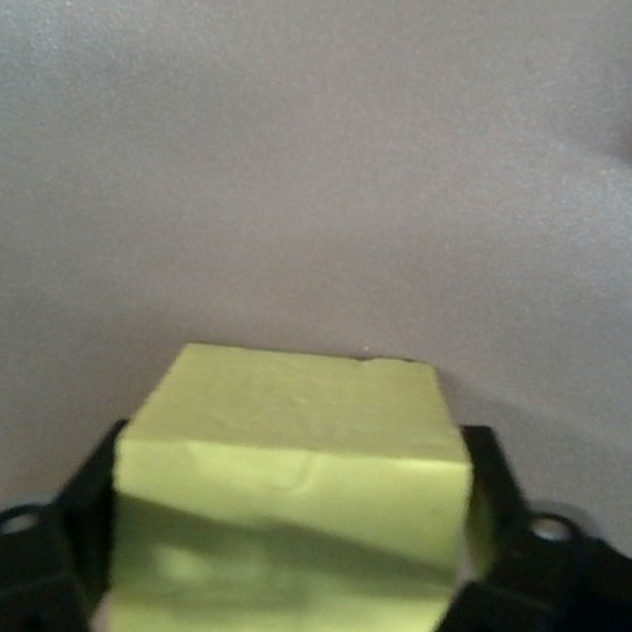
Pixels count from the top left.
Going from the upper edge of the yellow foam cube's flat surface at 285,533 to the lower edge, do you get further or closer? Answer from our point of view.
Further
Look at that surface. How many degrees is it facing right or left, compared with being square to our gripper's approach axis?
Right by 3°
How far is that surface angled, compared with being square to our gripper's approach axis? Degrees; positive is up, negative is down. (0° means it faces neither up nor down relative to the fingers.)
-1
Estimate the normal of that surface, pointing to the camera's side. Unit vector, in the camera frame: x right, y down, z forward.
[0.01, 0.26, -0.97]
